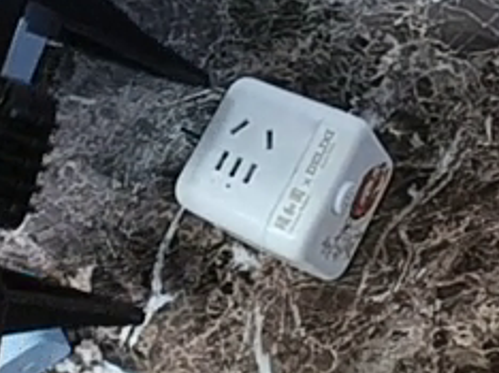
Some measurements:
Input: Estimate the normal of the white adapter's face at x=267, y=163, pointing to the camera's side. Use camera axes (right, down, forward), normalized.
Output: (-0.38, -0.31, -0.87)
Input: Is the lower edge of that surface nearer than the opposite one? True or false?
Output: true
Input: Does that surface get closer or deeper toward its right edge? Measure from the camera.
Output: closer
